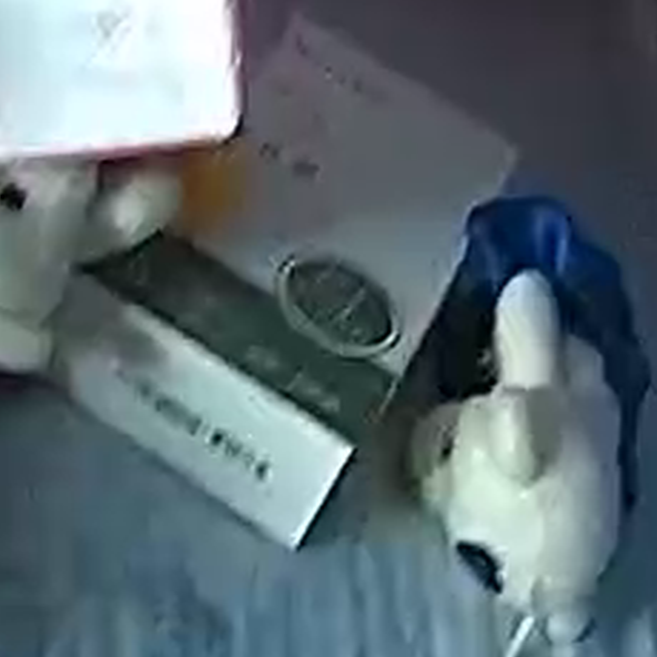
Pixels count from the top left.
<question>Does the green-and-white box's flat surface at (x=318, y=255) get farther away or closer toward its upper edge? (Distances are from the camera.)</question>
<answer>Farther away.</answer>
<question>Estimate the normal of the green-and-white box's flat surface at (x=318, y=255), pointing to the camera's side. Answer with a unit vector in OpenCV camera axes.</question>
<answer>(0.36, -0.68, -0.63)</answer>
